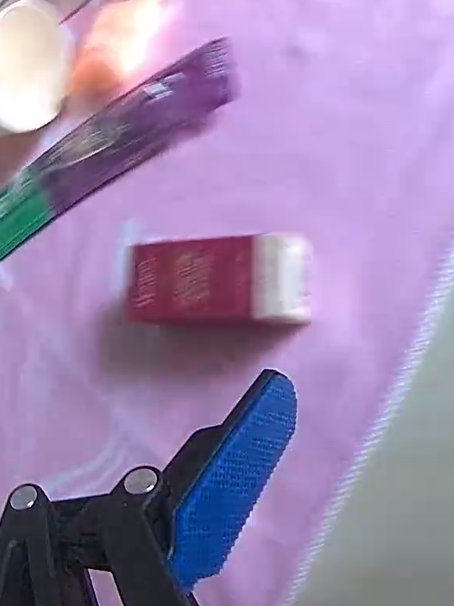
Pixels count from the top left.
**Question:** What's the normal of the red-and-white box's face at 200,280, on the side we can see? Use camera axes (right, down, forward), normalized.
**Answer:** x=-0.52, y=-0.14, z=-0.84

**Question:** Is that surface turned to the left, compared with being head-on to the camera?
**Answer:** Yep

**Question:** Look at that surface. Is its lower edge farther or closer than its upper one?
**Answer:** Closer

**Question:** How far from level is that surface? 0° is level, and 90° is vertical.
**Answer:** 7 degrees

